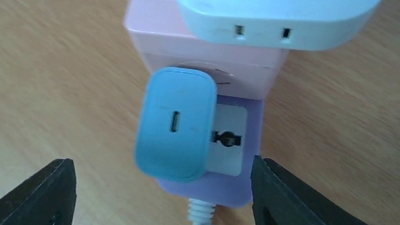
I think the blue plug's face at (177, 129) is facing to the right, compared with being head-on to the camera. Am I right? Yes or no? No.
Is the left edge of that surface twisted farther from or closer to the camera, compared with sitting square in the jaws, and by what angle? Farther from the camera by 11°.
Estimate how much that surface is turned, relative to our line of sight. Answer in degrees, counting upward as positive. 8
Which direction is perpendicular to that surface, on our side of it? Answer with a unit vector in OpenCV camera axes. (-0.08, -0.19, -0.98)
